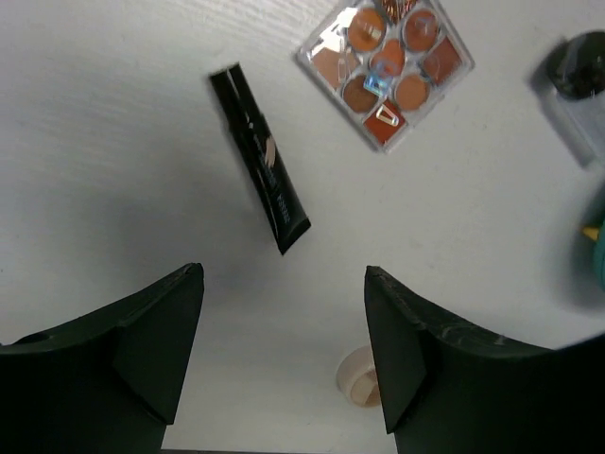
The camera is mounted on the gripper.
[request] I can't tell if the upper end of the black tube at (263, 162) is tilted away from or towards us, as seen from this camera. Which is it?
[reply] Towards
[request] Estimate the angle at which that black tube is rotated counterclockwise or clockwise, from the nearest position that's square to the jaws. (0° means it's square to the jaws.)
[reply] CCW by 21 deg
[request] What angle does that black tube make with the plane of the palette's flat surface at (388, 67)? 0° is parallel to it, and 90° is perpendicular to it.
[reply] 1 deg
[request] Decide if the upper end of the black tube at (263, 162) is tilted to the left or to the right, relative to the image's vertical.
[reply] Left
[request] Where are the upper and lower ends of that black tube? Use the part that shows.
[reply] (223, 69) and (300, 246)
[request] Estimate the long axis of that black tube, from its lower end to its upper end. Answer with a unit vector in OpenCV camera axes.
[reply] x=-0.34, y=-0.82, z=-0.47
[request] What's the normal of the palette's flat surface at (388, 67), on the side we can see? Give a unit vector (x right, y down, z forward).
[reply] x=0.25, y=0.38, z=-0.89
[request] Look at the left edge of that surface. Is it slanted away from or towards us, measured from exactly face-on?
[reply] Towards
